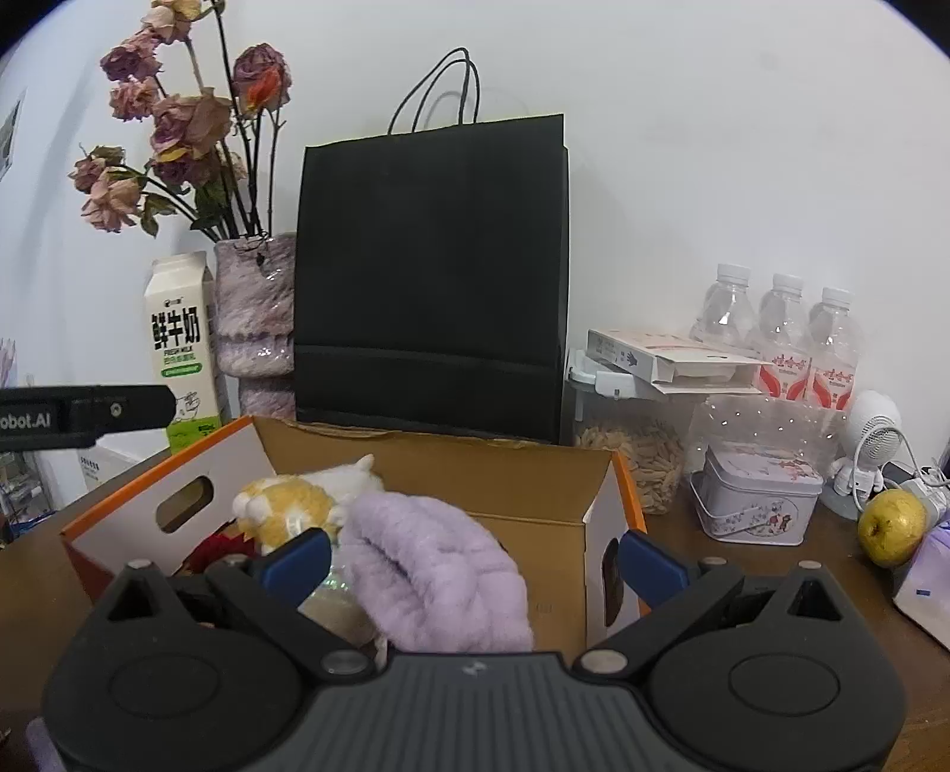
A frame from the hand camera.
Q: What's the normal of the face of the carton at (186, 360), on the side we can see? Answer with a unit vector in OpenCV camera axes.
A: (0.35, 0.25, -0.90)
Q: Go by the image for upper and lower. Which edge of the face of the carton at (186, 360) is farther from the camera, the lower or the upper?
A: Lower
